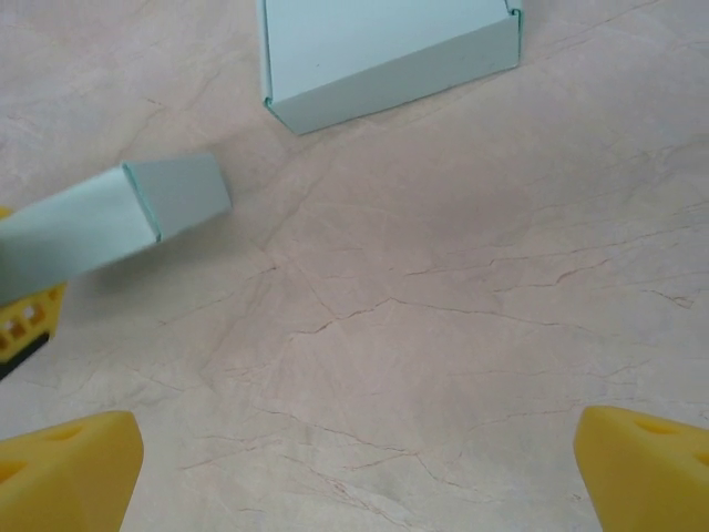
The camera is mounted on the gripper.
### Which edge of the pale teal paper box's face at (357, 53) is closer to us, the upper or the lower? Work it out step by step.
Normal (right, down, forward): [-0.35, -0.20, -0.92]
Result: lower

